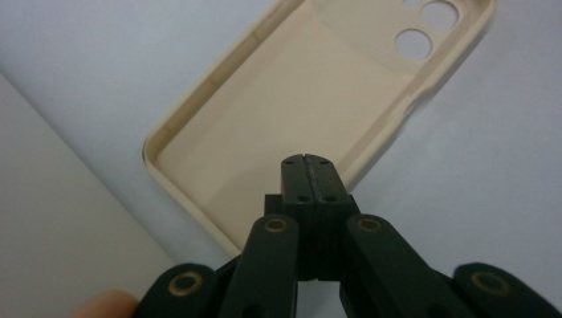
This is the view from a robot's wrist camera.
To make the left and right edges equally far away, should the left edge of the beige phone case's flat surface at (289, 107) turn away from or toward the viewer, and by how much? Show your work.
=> Normal (right, down, forward): (-0.07, -0.23, -0.97)
Result: Turn it 3 degrees toward the viewer
